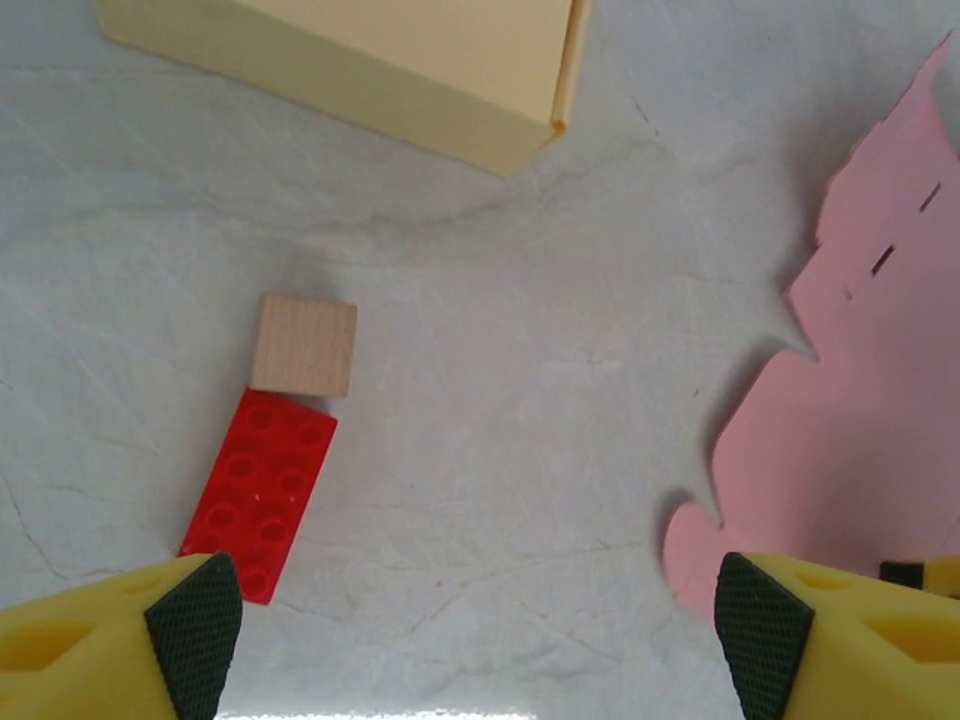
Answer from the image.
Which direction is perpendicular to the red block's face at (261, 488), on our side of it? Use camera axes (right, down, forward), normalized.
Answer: [0.43, 0.01, -0.90]
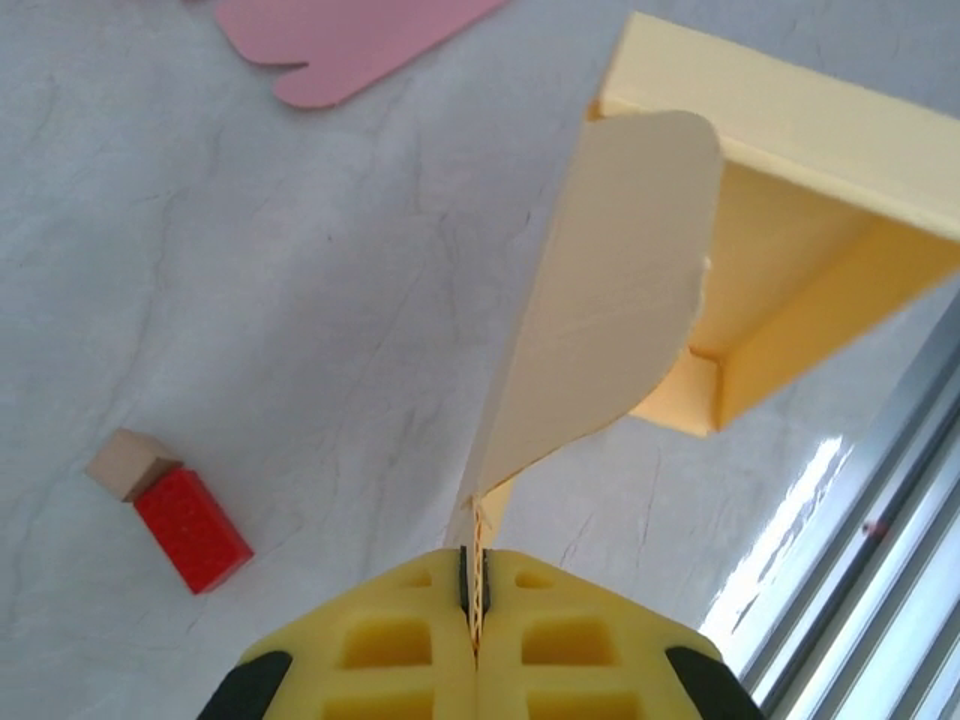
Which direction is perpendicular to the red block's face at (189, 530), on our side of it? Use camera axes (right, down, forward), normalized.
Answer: [0.05, -0.32, -0.95]
